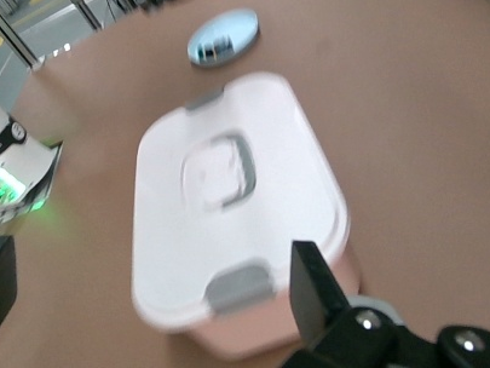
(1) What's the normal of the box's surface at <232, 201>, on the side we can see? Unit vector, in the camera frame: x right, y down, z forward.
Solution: (-0.41, -0.58, -0.70)
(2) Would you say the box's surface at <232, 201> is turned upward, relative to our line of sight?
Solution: yes
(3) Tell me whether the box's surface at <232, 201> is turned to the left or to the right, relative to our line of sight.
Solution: left
